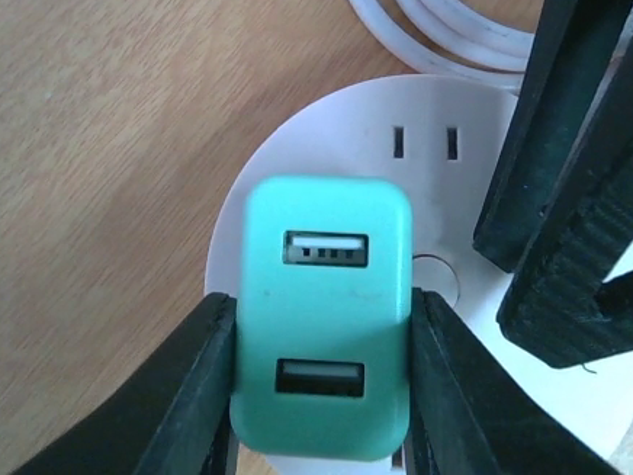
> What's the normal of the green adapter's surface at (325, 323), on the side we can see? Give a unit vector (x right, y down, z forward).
[-0.04, 0.01, -1.00]
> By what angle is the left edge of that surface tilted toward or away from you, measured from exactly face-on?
away by 1 degree
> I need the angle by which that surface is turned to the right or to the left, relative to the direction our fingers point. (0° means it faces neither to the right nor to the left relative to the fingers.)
left by 1 degree
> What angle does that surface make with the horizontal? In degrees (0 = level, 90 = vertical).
3 degrees
